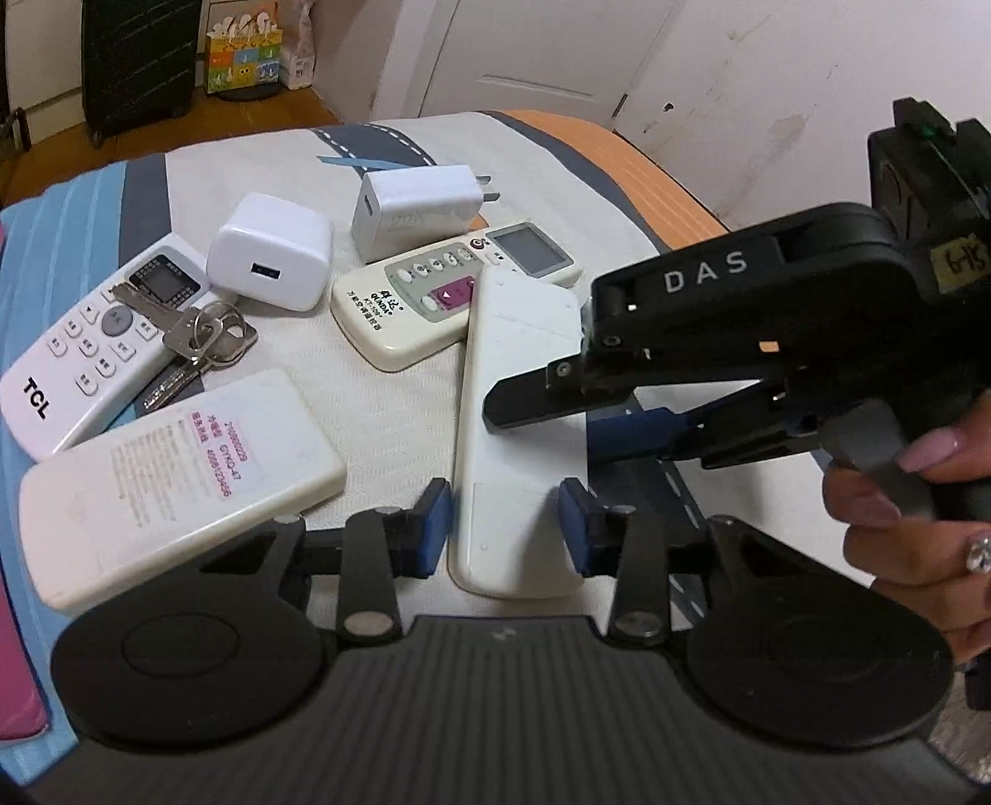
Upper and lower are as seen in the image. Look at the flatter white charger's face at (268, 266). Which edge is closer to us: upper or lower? The upper edge
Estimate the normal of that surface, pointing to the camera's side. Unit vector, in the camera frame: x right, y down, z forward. [0.28, 0.61, -0.74]
